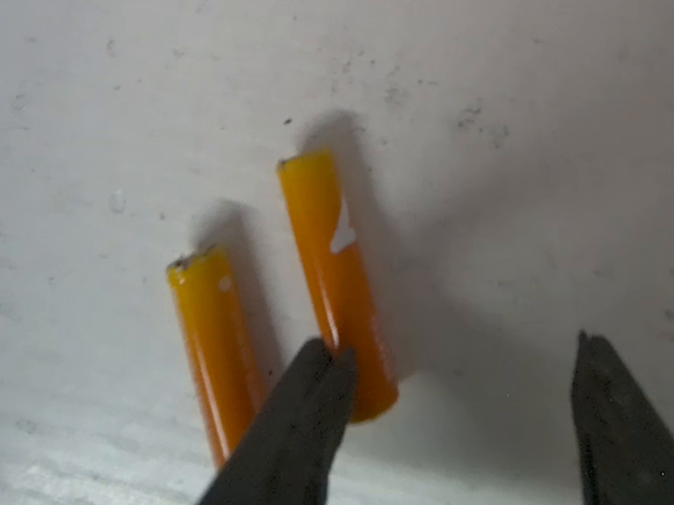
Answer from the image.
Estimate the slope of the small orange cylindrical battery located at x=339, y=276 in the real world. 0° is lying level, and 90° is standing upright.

1°

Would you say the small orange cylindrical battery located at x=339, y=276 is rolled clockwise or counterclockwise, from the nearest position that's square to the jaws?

Counterclockwise

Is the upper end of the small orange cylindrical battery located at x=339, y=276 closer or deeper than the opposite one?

Closer

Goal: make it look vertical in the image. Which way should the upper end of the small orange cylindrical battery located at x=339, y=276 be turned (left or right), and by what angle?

Turn it 19° right

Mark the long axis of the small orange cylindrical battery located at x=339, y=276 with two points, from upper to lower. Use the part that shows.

x=297, y=156 and x=385, y=410

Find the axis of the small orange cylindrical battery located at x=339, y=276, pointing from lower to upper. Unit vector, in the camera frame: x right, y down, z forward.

x=-0.38, y=-0.92, z=-0.13

